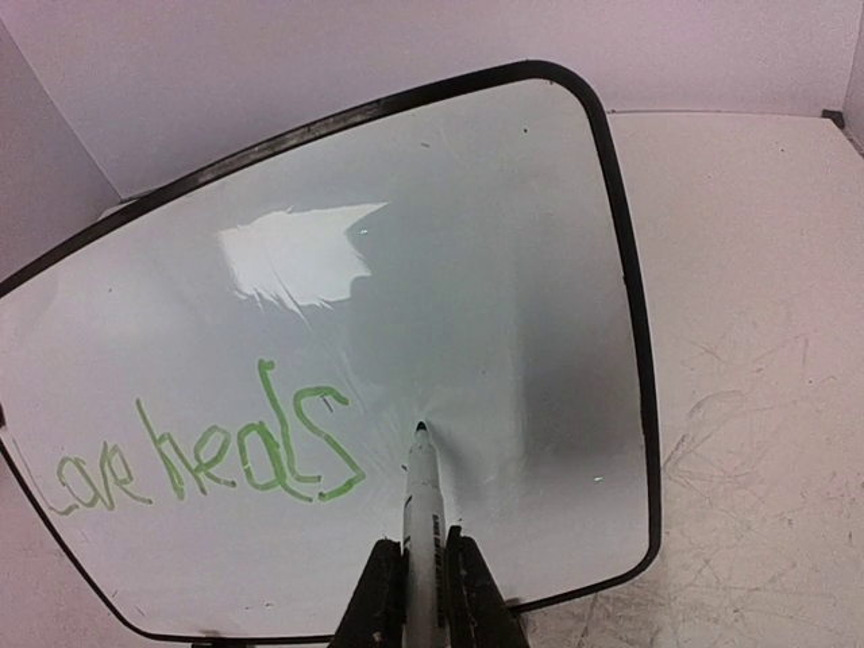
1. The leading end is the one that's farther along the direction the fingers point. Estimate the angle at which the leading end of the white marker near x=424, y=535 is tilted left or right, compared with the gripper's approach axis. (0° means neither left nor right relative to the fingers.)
0 degrees.
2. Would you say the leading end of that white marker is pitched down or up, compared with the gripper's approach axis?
Down.
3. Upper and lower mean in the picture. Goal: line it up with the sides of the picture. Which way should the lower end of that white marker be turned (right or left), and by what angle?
Turn it 1 degree left.
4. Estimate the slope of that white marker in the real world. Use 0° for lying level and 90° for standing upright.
42 degrees.
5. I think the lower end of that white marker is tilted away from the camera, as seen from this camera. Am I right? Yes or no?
No.
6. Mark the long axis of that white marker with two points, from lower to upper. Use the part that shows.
x=426, y=647 and x=421, y=423
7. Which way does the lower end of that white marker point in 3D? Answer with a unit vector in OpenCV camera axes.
x=0.03, y=0.14, z=-0.99
